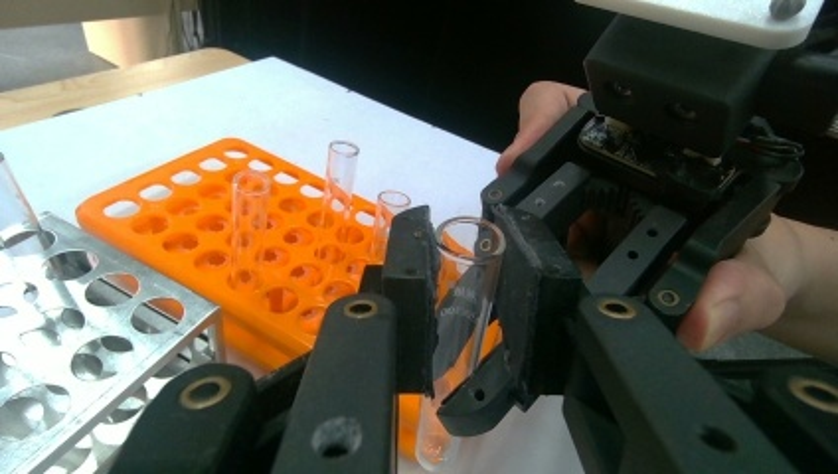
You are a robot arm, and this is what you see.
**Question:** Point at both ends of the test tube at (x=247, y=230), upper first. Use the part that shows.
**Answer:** (x=252, y=171) and (x=242, y=289)

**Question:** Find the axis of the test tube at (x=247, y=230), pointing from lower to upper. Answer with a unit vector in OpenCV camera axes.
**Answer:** [0.32, -0.68, -0.66]

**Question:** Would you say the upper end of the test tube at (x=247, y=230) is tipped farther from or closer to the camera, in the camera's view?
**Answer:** closer to the camera

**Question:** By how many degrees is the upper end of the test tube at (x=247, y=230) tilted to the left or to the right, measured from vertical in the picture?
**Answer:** to the right by 5°

